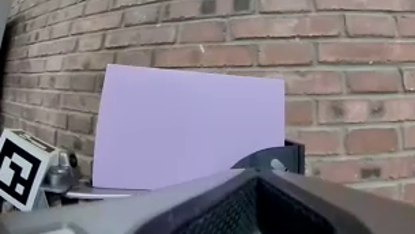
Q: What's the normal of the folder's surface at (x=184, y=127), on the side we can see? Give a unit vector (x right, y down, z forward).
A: [0.11, -0.05, -0.99]
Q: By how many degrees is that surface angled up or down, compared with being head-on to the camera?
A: 0°
